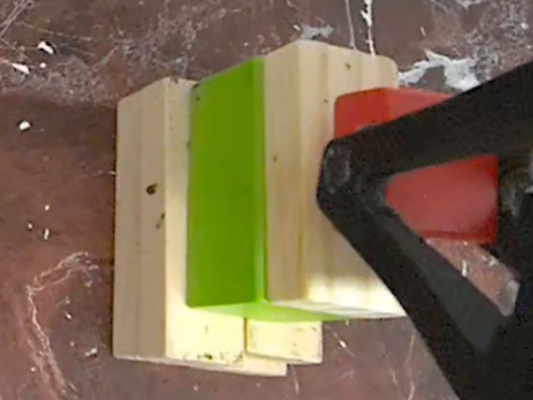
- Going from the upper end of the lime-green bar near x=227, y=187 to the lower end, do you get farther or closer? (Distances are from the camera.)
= closer
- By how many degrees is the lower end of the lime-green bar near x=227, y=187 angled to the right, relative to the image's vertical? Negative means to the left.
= -2
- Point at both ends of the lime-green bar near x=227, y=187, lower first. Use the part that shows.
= x=223, y=317 and x=231, y=58
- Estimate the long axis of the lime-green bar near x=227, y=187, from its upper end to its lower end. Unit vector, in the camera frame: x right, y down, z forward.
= [-0.04, 0.99, -0.16]
